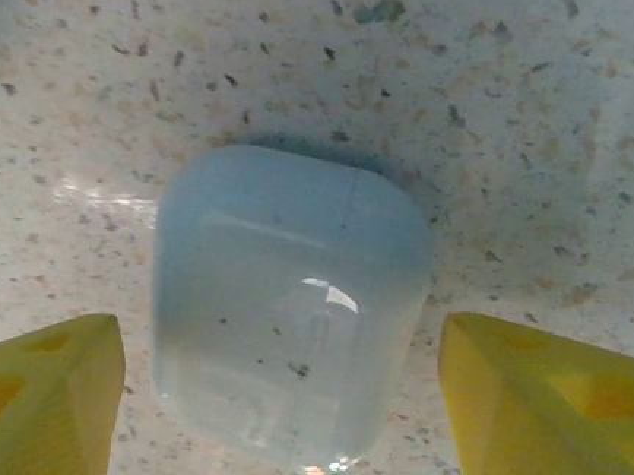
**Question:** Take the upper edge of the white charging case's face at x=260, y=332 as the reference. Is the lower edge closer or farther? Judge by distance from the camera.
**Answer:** Farther.

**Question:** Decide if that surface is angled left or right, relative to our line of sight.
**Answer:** Left.

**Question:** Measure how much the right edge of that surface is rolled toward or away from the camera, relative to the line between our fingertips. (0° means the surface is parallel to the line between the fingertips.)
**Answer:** 16° toward the camera.

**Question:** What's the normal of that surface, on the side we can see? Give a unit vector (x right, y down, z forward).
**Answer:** [-0.21, 0.51, -0.83]

